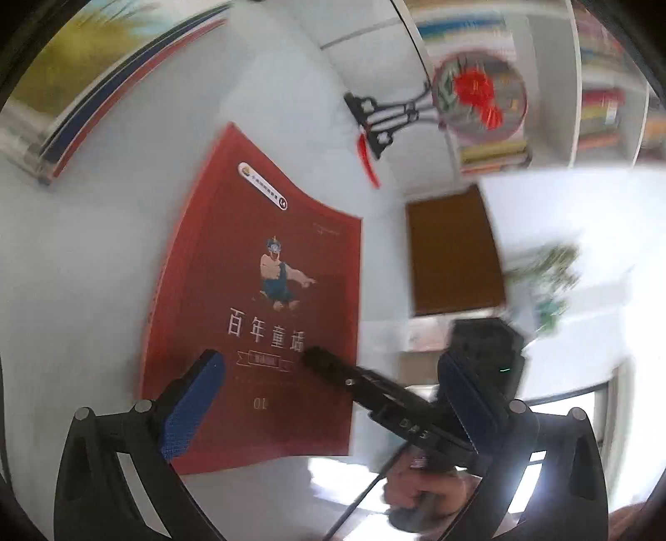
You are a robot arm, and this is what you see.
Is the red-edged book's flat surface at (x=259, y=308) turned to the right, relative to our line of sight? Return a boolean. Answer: true
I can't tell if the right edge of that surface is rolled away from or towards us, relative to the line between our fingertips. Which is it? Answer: away from us
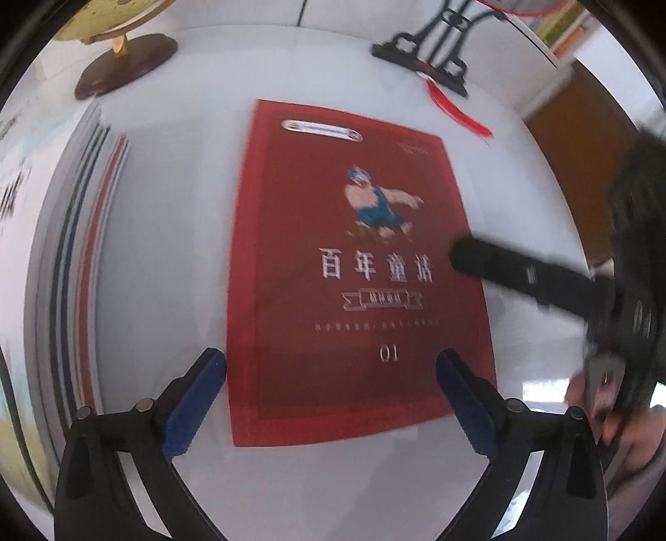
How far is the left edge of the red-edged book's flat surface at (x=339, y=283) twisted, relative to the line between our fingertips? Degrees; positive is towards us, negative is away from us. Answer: 15
